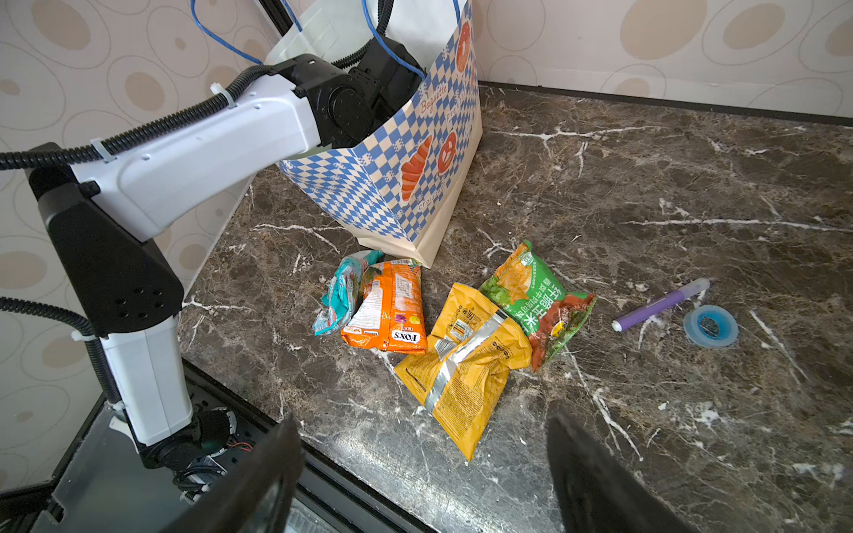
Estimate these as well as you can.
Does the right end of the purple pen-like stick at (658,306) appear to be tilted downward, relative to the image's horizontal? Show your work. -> Ends: right (709,280); left (613,328)
Result: No.
